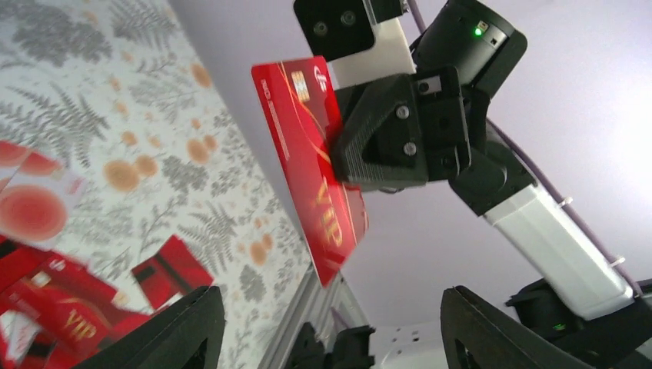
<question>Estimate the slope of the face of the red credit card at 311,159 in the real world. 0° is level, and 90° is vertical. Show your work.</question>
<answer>Normal (right, down, forward): (0.83, -0.09, -0.55)
Up: (0.86, -0.36, -0.36)
Result: 19 degrees</answer>
